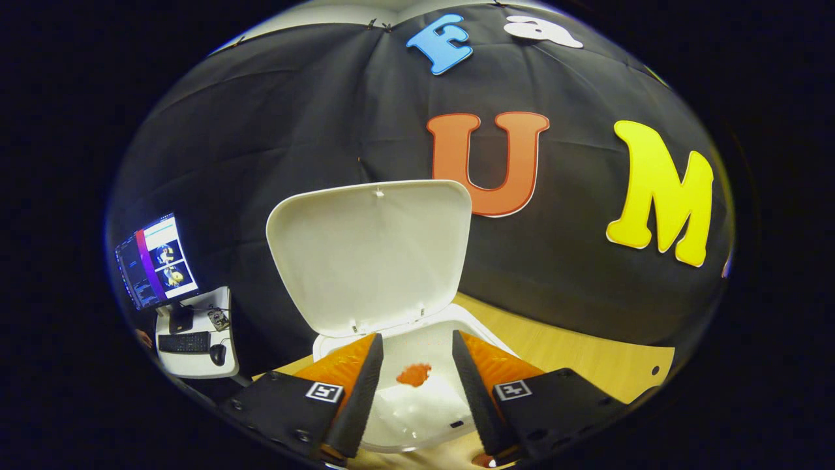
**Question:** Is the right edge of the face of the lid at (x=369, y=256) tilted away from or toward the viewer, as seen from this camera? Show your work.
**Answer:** Normal (right, down, forward): (0.41, 0.40, -0.82)
Result: away

